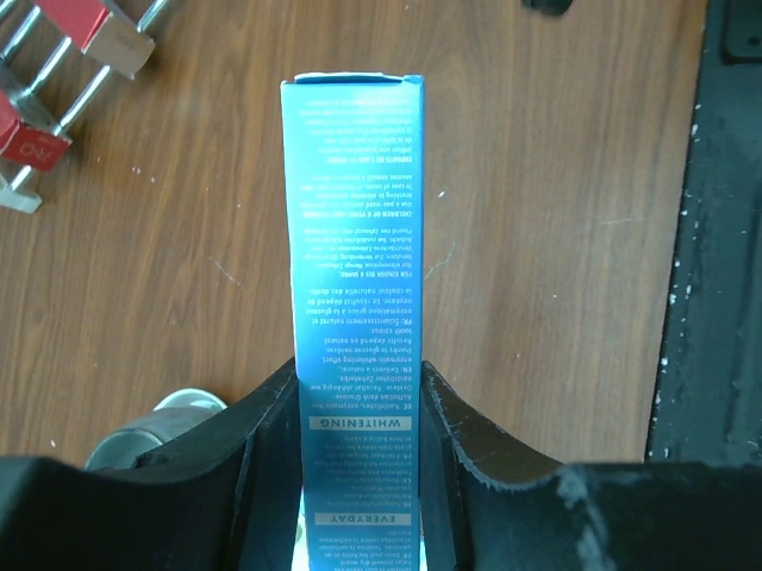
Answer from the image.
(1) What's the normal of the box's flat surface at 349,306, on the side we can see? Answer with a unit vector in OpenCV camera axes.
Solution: x=-0.04, y=0.22, z=-0.97
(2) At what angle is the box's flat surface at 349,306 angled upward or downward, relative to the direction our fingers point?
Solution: up by 35°
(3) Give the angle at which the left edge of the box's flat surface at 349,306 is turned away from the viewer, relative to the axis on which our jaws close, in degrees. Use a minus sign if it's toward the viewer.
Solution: 2
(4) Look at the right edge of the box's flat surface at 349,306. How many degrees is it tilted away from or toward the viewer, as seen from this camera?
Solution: toward by 6°
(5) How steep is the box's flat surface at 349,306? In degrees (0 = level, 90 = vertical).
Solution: 23°
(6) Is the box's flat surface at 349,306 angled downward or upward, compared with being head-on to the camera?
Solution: down
